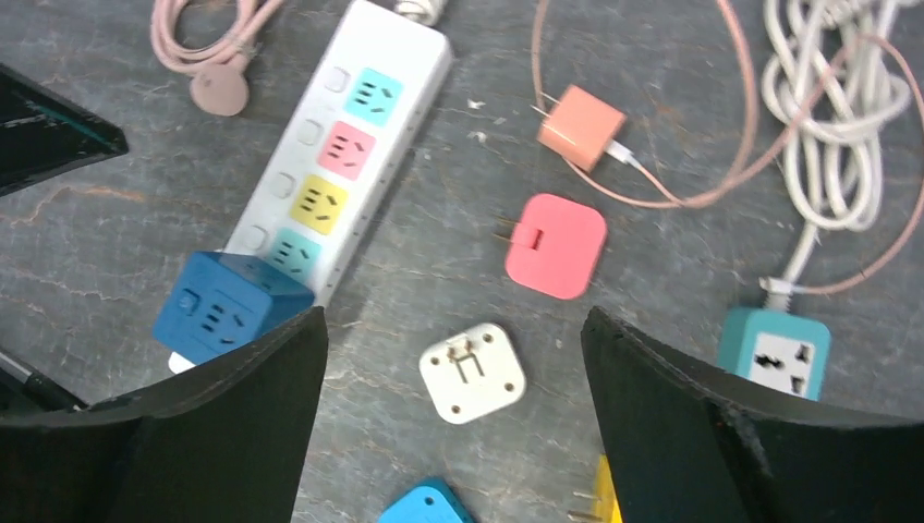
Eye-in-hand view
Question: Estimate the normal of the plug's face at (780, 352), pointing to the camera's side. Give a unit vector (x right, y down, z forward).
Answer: (-0.12, -0.06, -0.99)

